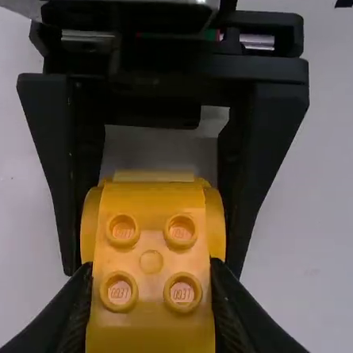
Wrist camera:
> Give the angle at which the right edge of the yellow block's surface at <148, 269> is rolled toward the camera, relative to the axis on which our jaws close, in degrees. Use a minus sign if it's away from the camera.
0
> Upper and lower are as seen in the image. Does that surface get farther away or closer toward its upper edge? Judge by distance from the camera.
Farther away.
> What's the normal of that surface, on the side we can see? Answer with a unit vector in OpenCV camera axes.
x=0.07, y=-0.43, z=-0.90
